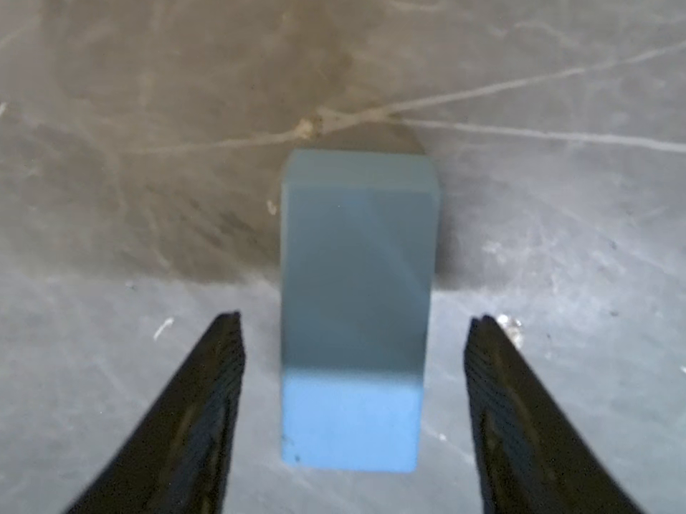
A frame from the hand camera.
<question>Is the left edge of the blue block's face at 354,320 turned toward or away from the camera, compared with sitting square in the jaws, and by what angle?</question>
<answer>0°.</answer>
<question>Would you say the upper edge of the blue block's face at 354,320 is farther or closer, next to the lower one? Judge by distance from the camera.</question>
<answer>Closer.</answer>
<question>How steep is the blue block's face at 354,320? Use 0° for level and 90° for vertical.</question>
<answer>4°.</answer>
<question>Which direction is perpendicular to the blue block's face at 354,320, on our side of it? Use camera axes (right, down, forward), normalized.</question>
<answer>[-0.01, 0.50, -0.87]</answer>
